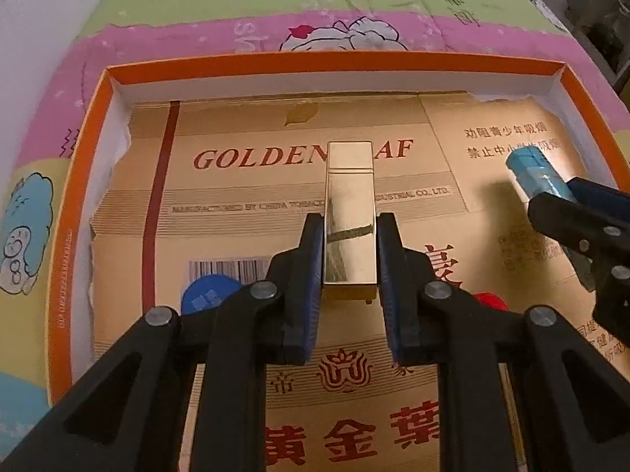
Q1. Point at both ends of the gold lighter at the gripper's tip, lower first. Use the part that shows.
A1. <351, 300> and <349, 142>

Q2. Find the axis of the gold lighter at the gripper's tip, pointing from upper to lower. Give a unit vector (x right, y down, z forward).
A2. [-0.03, 0.97, -0.23]

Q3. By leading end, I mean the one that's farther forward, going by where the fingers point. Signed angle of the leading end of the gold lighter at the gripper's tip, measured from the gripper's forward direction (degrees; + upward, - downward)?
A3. 44

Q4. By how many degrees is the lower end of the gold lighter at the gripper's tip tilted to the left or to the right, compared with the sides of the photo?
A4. right by 1°

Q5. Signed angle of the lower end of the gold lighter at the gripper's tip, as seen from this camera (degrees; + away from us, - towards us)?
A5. -17

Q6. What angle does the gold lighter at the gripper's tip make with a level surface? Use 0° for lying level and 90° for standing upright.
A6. 8°

